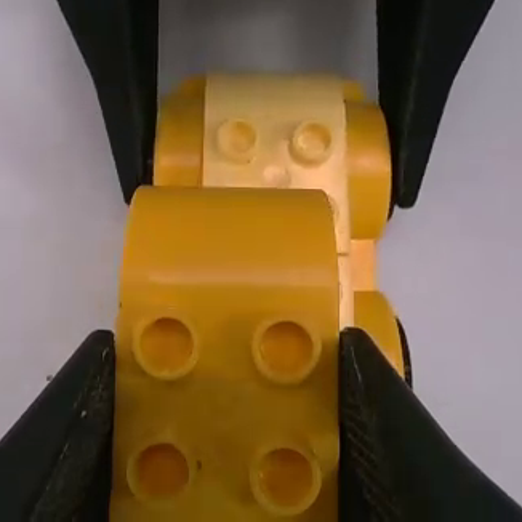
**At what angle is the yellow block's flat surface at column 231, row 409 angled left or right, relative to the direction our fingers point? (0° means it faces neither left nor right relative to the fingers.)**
1° left

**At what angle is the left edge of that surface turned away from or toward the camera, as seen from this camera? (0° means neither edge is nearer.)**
1° toward

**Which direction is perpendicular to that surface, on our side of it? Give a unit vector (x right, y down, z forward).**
x=0.06, y=-0.11, z=-0.99

